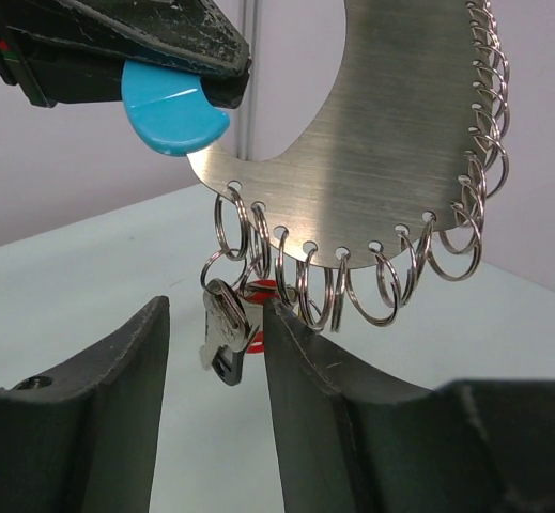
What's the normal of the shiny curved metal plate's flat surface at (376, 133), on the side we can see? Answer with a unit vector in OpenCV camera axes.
(0.12, -0.23, -0.97)
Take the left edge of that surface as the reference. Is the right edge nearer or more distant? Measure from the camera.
More distant
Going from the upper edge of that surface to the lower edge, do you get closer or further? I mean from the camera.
Closer
